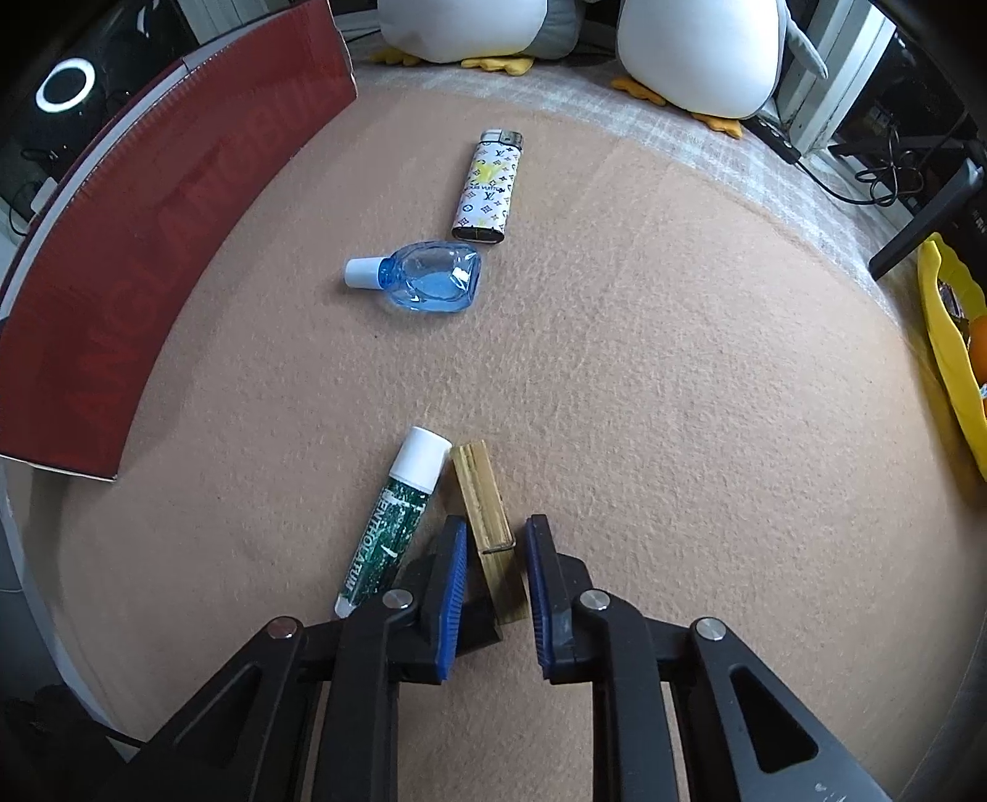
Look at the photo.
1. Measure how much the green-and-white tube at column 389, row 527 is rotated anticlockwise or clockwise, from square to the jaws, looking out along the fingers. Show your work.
Ends: upper column 435, row 434; lower column 346, row 620
Axis, lower to upper (right, down, forward): [0.43, -0.86, 0.27]
Fingers: [0.00, -0.19, 0.98]
Result: Clockwise by 28 degrees.
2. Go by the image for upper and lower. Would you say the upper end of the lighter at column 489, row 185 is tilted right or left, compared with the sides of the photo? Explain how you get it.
Ends: upper column 504, row 129; lower column 475, row 242
Result: Right.
